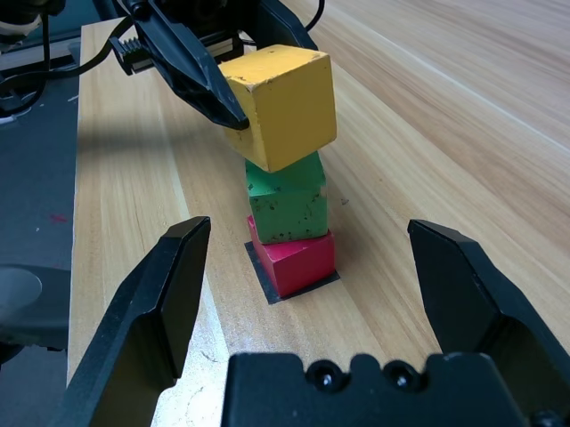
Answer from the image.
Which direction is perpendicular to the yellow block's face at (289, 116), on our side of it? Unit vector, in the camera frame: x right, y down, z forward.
(0.51, 0.45, -0.74)

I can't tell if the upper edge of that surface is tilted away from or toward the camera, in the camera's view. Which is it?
toward

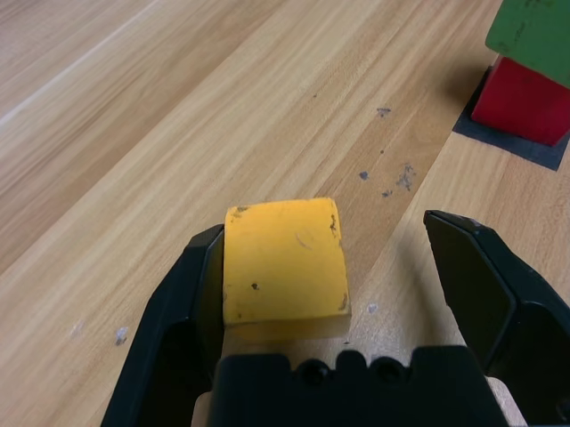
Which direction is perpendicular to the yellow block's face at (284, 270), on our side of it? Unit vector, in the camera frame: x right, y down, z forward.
(-0.08, -0.47, -0.88)

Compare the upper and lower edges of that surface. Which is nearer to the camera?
lower

